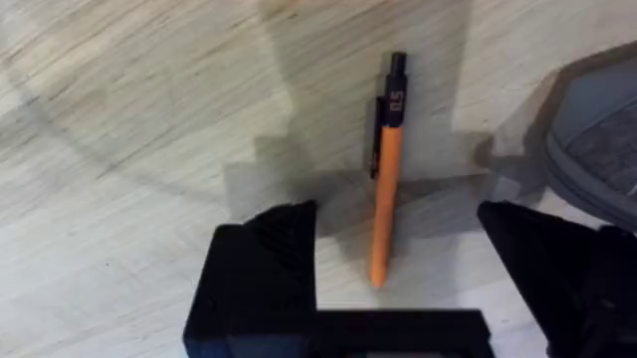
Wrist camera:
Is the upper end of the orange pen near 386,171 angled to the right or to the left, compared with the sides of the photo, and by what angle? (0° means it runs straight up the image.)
to the right by 4 degrees
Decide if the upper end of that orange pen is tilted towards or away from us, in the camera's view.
towards us
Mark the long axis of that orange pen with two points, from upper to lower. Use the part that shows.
395,53 and 378,287
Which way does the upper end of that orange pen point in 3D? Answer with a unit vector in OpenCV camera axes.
[-0.04, -0.85, -0.52]
